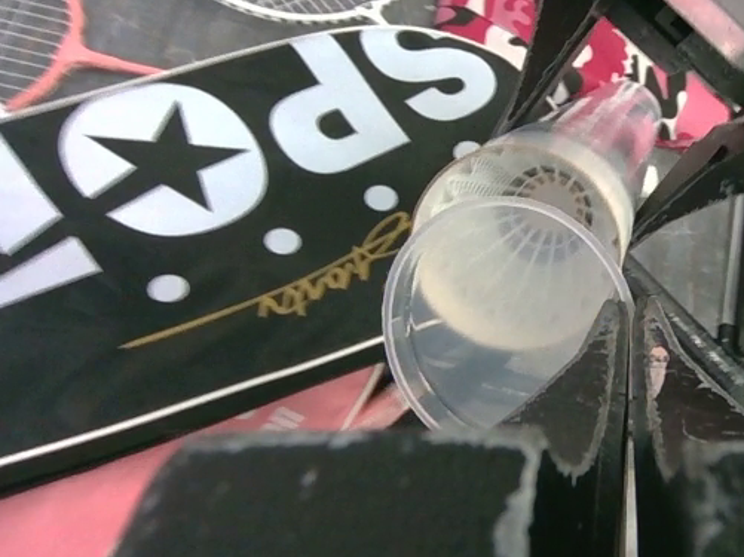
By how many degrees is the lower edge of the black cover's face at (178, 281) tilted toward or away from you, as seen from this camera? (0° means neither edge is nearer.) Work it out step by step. Normal (right, down, forward): [0.13, -0.45, -0.88]
Result: Toward by 27°
